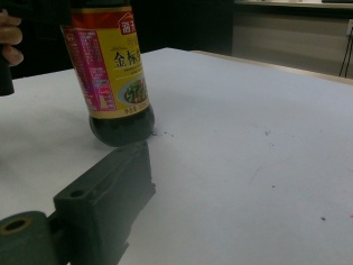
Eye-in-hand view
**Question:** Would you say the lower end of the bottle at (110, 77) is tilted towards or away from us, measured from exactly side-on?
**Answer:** away

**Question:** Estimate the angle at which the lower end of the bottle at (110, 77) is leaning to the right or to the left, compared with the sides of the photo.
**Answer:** right by 13°

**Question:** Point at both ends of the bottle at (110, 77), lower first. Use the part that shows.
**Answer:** (125, 143) and (92, 0)

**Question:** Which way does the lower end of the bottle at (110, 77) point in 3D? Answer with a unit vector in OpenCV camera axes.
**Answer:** [0.09, 0.88, 0.46]

